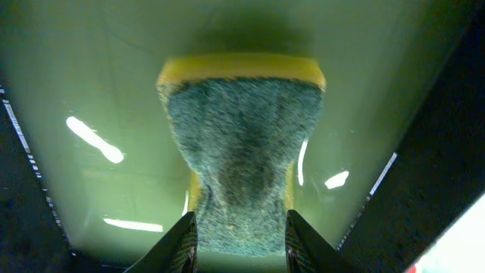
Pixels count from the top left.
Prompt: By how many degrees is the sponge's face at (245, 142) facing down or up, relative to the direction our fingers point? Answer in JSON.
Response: {"direction": "down", "degrees": 6}

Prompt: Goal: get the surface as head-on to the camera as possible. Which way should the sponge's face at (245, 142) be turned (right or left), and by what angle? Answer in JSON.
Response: {"turn": "right", "degrees": 1}

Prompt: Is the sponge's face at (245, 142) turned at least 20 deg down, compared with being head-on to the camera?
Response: Yes.

